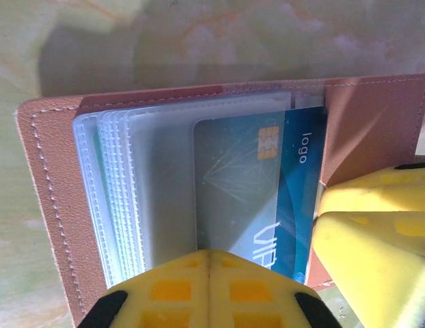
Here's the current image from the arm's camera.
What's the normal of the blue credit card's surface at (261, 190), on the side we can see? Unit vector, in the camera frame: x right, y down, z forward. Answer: x=0.45, y=0.29, z=-0.85
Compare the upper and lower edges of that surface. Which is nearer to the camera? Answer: the upper edge
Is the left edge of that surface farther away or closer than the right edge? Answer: closer
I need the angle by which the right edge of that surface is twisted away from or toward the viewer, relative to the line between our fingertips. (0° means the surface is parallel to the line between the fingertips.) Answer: away from the viewer by 27°
